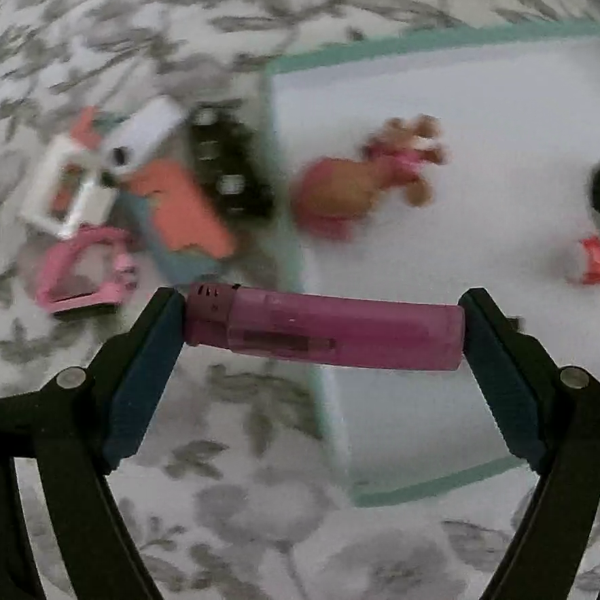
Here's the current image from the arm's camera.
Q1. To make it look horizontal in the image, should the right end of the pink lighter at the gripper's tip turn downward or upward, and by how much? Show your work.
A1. Ends: right (463, 341); left (185, 310)
Result: turn it 6 degrees up

